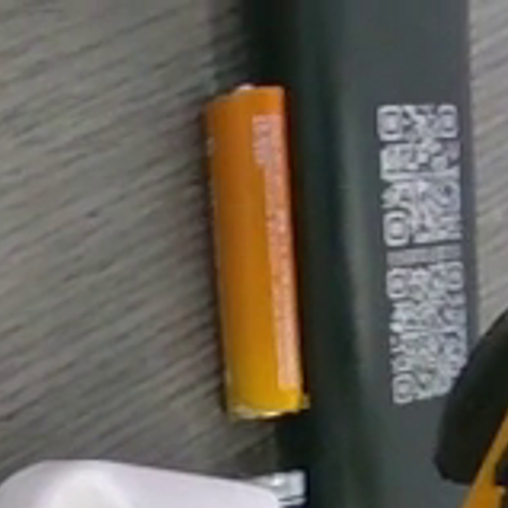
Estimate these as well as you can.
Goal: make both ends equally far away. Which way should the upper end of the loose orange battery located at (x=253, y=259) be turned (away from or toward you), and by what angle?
turn it toward me by 7°
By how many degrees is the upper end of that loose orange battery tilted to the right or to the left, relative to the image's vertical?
to the left by 3°
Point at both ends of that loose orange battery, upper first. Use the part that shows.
(x=244, y=85) and (x=261, y=420)
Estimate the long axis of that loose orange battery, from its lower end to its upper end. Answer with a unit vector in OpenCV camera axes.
(-0.10, -0.99, 0.12)
